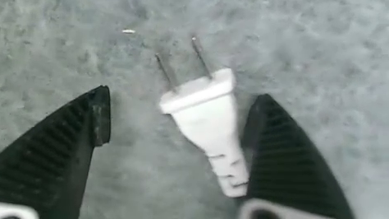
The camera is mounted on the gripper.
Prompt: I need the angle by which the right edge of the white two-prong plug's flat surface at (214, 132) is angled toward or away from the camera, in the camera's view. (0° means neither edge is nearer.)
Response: 1 degree toward.

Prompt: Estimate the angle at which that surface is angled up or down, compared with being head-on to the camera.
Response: 30 degrees down.

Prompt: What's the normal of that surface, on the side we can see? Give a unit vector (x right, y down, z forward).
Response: x=-0.05, y=0.45, z=-0.89

